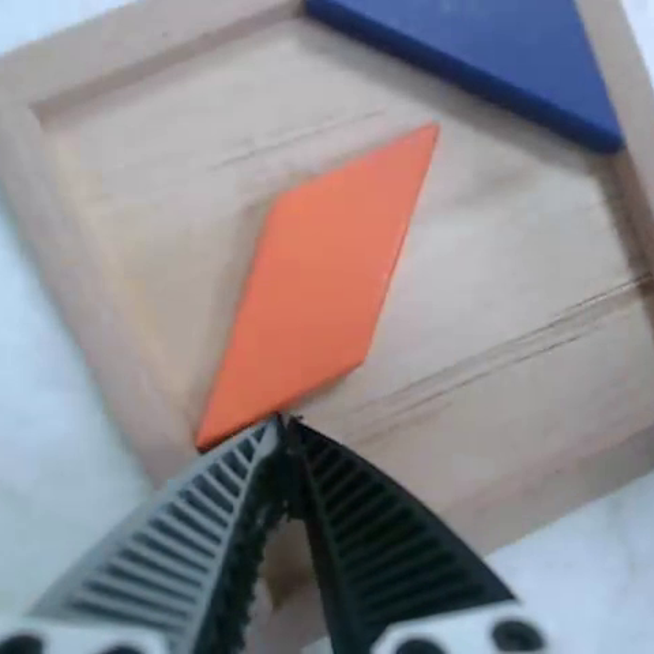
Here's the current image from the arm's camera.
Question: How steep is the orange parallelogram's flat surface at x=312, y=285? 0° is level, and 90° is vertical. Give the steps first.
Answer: Normal (right, down, forward): x=0.08, y=0.02, z=-1.00
Up: x=0.11, y=0.01, z=-0.99
Result: 2°

